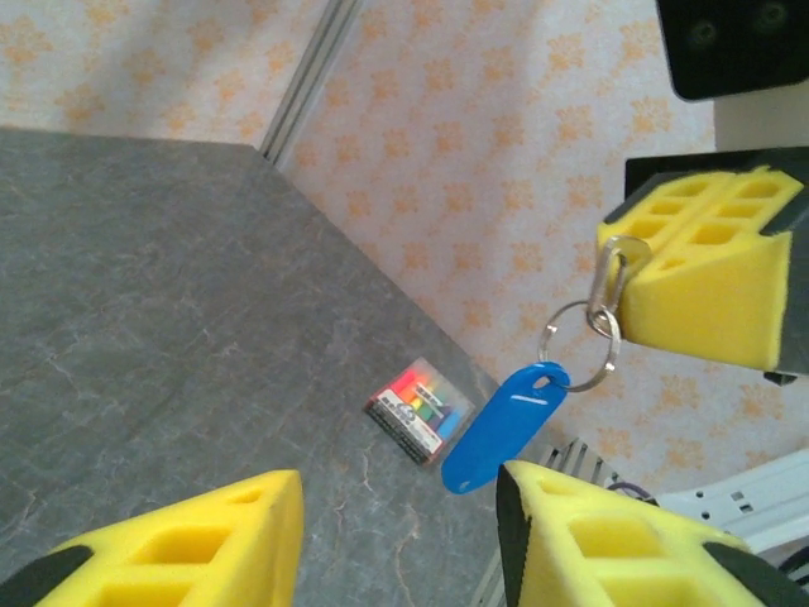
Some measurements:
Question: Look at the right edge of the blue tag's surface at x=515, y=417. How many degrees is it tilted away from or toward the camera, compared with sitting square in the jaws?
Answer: 8° away.

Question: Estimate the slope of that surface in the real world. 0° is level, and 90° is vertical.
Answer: 71°.

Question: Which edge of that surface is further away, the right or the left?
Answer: Right.

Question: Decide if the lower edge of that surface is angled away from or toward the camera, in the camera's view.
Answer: Away.

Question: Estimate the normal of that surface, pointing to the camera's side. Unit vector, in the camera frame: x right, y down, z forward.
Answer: (0.12, 0.28, -0.95)

